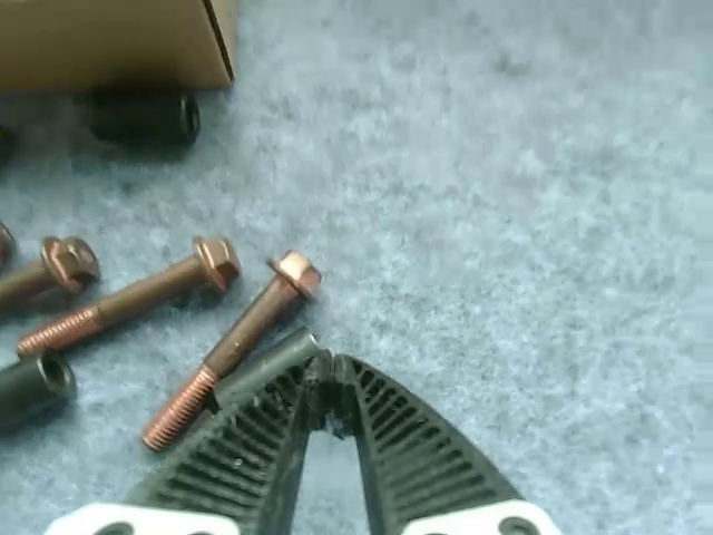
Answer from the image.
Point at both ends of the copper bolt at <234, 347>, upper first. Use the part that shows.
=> <310, 261> and <147, 446>
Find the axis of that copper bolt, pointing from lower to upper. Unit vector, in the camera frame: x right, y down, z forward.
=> (0.65, -0.76, 0.09)
